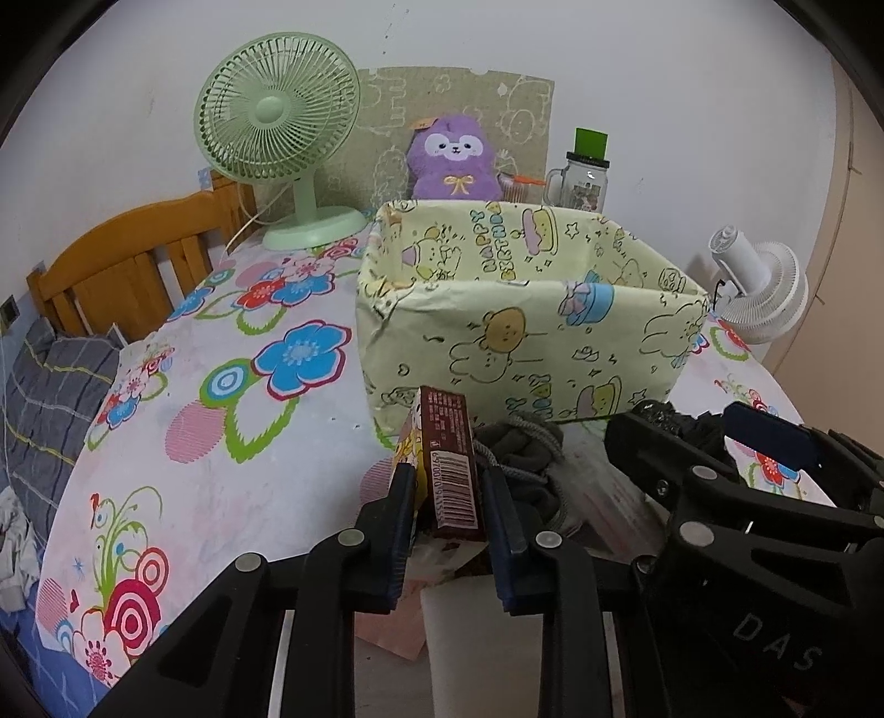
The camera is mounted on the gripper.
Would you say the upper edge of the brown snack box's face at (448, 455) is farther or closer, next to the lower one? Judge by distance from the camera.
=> Farther
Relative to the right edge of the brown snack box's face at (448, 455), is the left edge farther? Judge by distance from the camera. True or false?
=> False
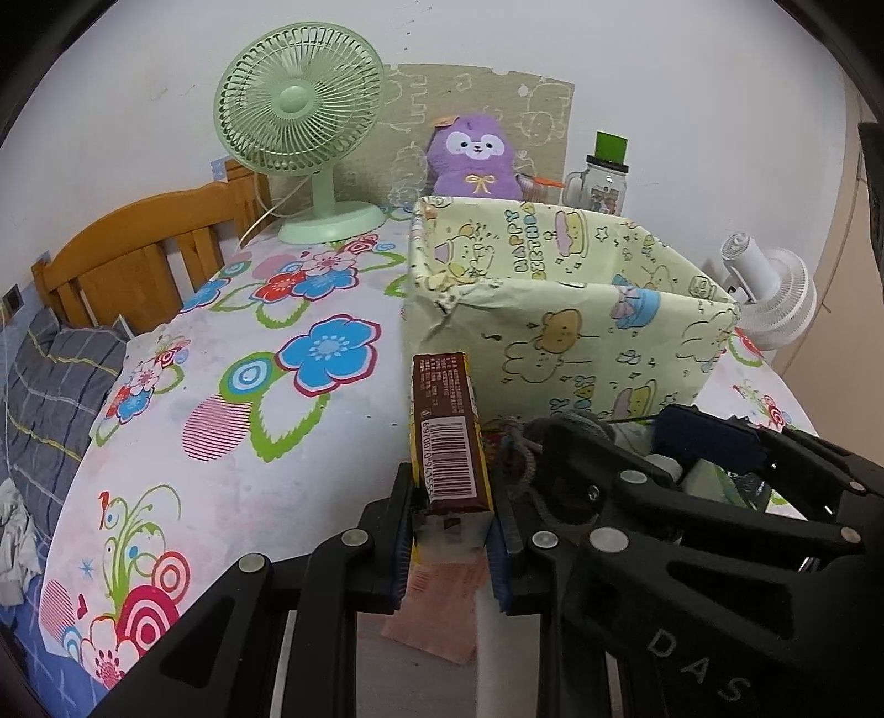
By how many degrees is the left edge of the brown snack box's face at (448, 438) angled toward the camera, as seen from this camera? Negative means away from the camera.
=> -3
